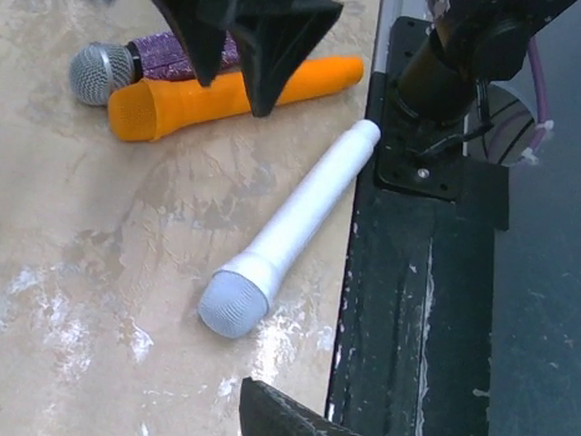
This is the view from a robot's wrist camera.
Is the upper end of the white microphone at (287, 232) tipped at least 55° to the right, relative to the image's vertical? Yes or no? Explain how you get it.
Ends: upper (371, 122); lower (213, 330)
Result: no
